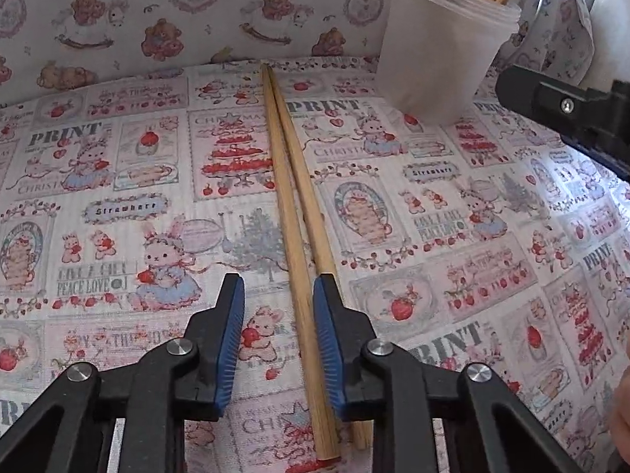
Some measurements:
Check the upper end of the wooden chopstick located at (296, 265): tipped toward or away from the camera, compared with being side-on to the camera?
away
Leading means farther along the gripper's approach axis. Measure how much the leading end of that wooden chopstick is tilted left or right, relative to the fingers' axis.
left by 7 degrees
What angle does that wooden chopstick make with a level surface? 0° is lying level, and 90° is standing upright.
0 degrees
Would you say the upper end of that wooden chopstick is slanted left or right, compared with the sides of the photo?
left
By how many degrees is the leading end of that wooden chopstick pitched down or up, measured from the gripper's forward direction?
up by 37 degrees
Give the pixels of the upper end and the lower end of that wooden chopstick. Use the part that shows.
(264, 69) and (325, 460)
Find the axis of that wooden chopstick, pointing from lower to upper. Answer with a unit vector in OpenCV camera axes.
[-0.17, -0.85, 0.50]
